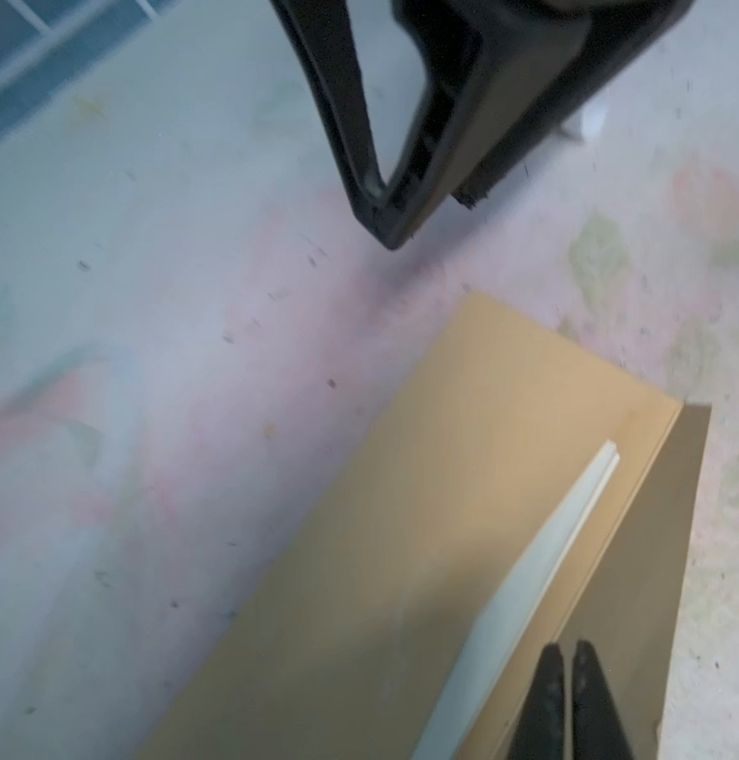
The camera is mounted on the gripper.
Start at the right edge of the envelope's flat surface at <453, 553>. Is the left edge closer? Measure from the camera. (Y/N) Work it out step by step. Normal (right, down, forward): x=-0.47, y=-0.39, z=-0.79
Result: N
